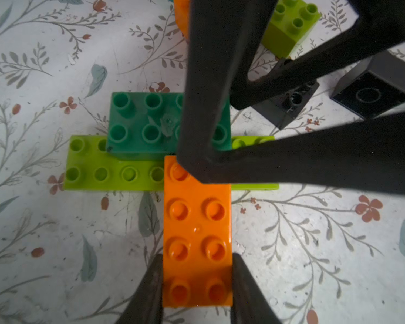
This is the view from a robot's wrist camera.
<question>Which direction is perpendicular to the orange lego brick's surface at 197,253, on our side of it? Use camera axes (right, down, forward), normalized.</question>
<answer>x=0.15, y=-0.22, z=-0.96</answer>
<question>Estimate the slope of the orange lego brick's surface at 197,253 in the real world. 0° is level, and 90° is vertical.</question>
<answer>8°</answer>
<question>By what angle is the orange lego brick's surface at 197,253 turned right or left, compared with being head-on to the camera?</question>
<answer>right by 7°</answer>
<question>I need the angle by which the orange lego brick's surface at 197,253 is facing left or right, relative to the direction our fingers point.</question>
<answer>right by 10°</answer>
